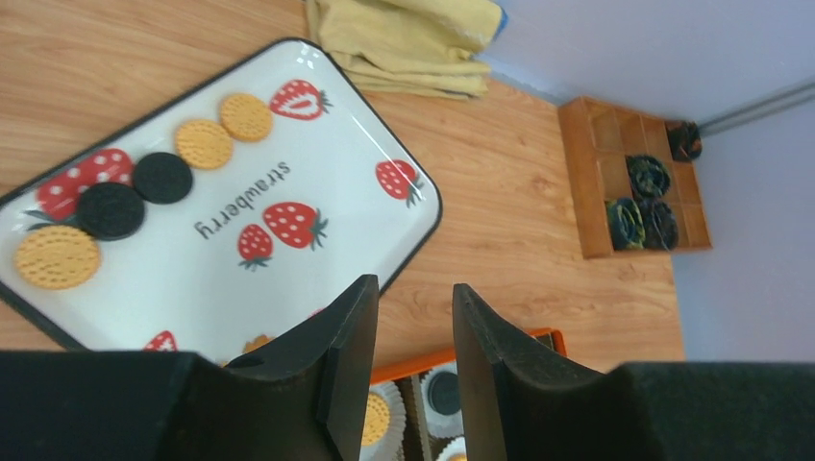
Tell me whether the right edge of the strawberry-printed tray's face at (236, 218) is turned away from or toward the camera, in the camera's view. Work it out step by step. Normal (right, down, forward): x=0.53, y=-0.19, z=-0.83
Result: Away from the camera
